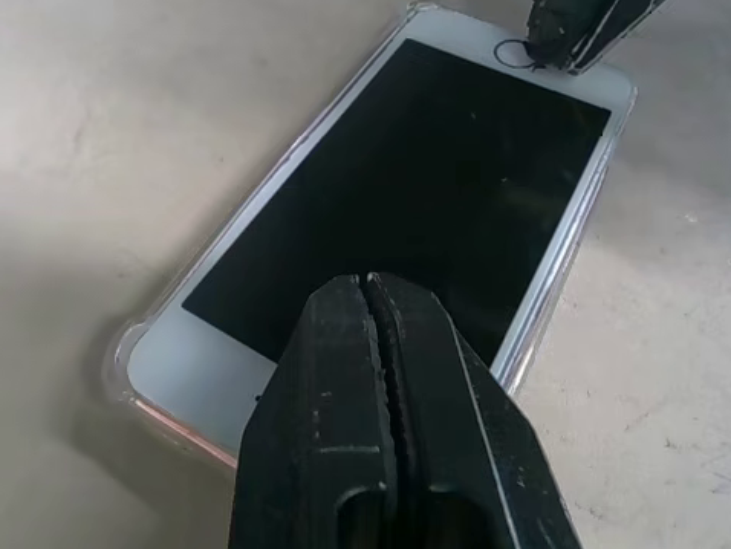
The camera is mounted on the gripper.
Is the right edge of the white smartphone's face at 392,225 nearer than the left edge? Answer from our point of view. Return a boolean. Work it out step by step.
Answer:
Normal (right, down, forward): [0.12, -0.51, -0.85]
Result: False
